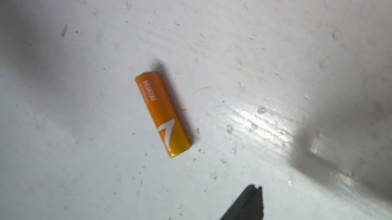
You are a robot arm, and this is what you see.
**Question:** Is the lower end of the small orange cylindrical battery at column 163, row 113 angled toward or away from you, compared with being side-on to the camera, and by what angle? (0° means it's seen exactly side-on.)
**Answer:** 5° toward me

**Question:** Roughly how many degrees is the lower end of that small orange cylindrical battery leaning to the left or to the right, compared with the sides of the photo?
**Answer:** 25° to the right

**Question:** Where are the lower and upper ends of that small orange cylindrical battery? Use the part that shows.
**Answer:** column 181, row 153 and column 144, row 72

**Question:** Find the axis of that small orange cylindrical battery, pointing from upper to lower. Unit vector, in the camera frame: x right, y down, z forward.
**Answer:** (0.42, 0.91, -0.04)

